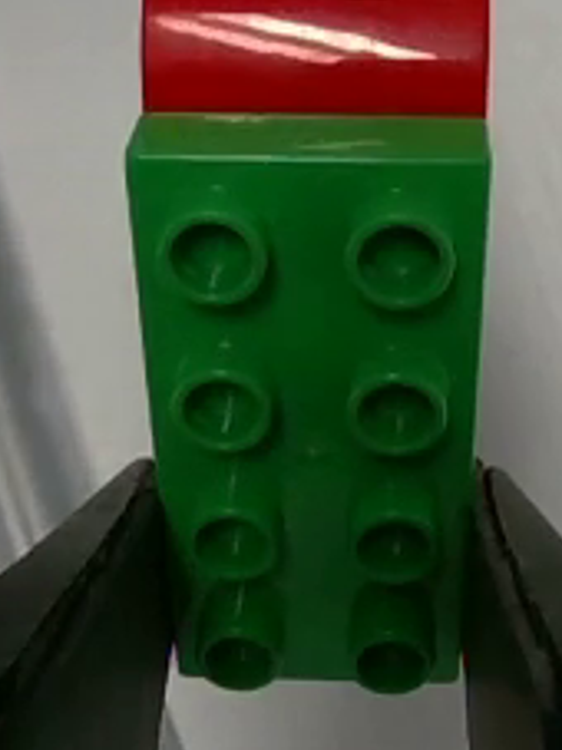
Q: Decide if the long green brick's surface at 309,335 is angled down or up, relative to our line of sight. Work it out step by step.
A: Normal (right, down, forward): x=-0.10, y=0.53, z=-0.84
Result: down
